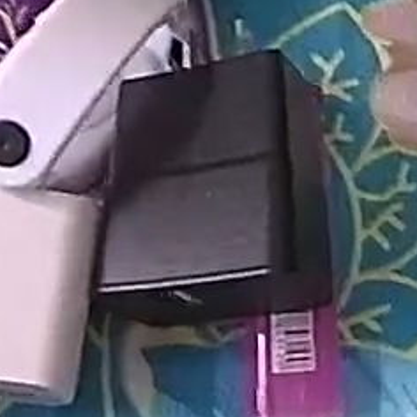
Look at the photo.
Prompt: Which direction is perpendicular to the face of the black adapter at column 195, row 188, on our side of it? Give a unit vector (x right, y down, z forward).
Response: x=-0.37, y=-0.34, z=-0.87

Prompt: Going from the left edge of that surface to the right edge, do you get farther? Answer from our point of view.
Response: no

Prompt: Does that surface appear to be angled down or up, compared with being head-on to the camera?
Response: up

